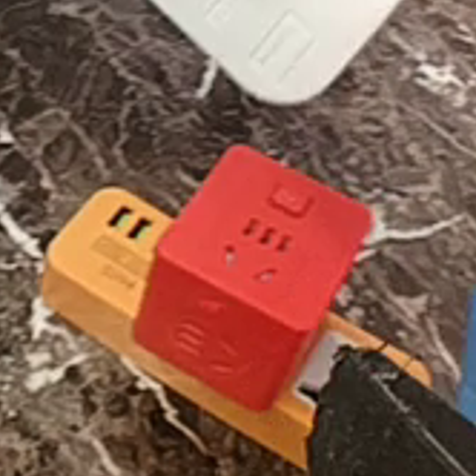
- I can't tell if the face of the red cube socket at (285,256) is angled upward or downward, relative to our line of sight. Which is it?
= Up
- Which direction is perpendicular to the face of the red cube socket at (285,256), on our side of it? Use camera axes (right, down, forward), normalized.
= x=0.19, y=-0.56, z=-0.81
